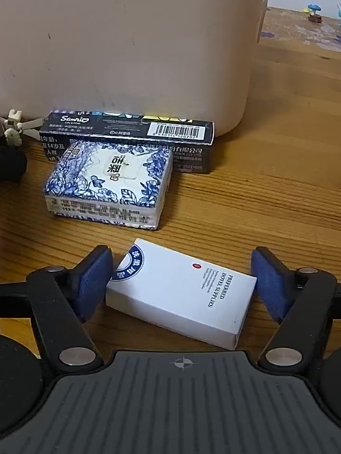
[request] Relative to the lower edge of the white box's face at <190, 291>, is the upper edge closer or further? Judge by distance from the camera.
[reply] Further
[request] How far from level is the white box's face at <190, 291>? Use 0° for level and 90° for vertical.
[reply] 3°
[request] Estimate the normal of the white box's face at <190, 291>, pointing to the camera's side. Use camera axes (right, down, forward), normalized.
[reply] x=-0.05, y=-0.62, z=-0.79
